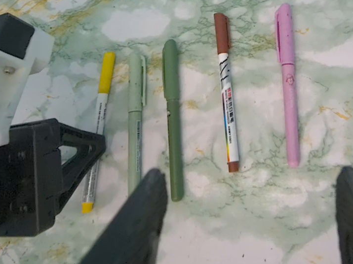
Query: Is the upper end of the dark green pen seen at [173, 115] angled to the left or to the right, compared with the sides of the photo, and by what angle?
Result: 3 degrees left
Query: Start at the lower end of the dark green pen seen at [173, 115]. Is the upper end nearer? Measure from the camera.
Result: nope
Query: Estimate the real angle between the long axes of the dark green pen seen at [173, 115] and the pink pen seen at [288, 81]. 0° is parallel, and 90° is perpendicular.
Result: 8 degrees
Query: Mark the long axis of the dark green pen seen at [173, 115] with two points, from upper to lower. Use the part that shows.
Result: [169, 39] and [178, 200]
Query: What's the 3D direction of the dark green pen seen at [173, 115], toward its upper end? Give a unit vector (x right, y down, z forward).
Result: x=-0.10, y=-0.99, z=0.11
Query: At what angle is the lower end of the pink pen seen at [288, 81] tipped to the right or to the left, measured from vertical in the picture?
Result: 4 degrees right
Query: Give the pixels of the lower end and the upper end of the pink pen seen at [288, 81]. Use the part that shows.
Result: [294, 167] and [282, 3]
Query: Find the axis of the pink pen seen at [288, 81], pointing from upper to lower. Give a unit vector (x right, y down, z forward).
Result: x=-0.03, y=1.00, z=-0.06
